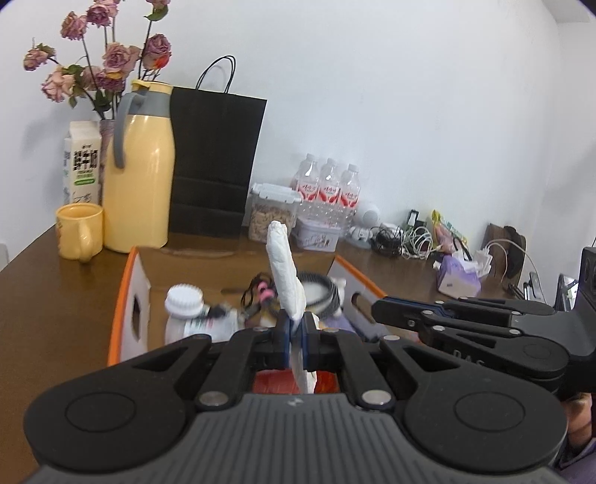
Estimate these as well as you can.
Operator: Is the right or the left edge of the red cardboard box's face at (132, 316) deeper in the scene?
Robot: The right edge
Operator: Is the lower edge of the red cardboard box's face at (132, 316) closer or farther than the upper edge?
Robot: Closer
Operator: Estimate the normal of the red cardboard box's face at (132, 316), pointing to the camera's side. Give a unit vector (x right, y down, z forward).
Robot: [0.91, -0.21, 0.36]
